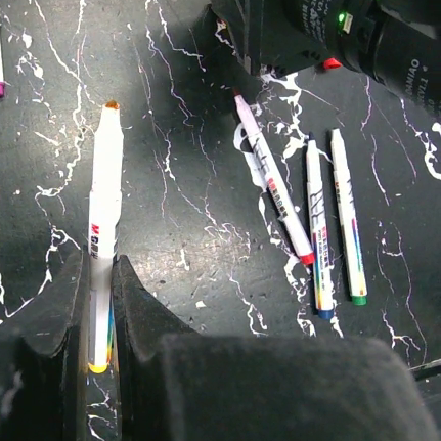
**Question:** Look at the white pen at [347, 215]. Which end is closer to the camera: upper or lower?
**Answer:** upper

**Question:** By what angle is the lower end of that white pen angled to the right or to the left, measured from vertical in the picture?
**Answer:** 9° right

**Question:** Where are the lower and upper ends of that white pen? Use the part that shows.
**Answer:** [360, 304] and [334, 129]

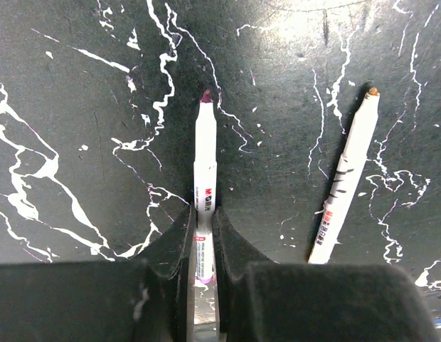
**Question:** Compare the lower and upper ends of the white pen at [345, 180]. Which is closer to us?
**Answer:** upper

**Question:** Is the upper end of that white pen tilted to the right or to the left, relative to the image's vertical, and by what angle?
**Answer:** 18° right

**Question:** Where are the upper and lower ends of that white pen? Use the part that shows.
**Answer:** [375, 88] and [316, 265]

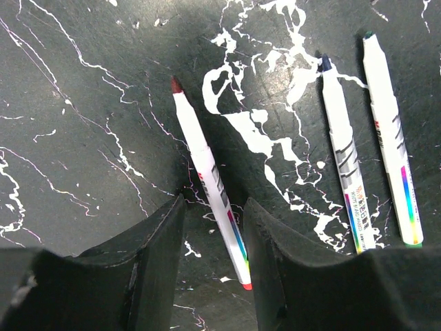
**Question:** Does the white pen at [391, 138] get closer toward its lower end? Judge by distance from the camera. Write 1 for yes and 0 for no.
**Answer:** 0

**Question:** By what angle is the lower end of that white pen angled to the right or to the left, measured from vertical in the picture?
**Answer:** 12° right

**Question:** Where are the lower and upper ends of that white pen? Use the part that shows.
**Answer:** [415, 246] and [368, 32]

